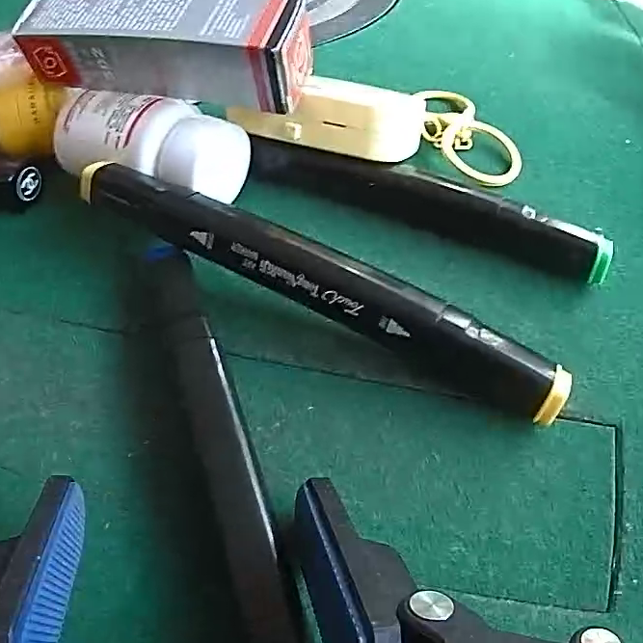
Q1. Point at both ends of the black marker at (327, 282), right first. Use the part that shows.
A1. (564, 404) and (81, 175)

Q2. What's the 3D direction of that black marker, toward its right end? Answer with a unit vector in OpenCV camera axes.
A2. x=0.88, y=0.43, z=-0.22

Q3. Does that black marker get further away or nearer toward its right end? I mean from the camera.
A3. nearer

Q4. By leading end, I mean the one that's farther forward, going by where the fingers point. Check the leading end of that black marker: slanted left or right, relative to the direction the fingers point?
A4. left

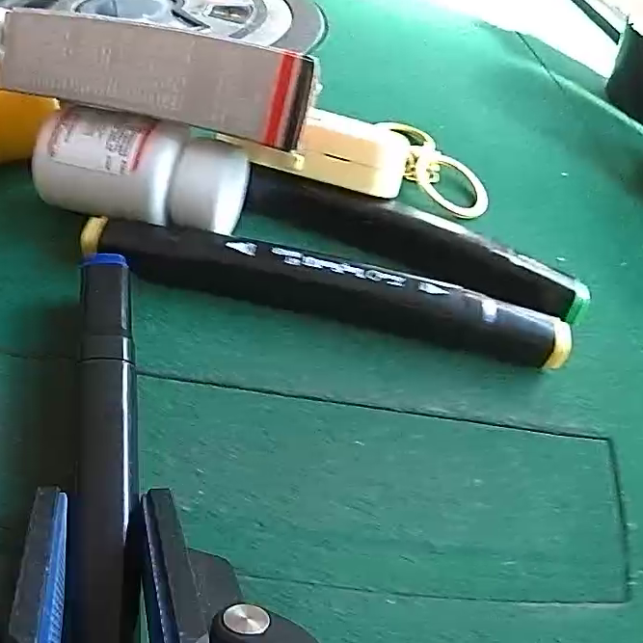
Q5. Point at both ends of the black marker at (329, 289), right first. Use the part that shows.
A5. (570, 352) and (80, 241)

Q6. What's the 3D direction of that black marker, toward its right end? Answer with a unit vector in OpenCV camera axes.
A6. x=0.98, y=0.21, z=0.07

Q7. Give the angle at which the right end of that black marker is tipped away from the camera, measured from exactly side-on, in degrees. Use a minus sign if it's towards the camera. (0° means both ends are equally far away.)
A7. 5

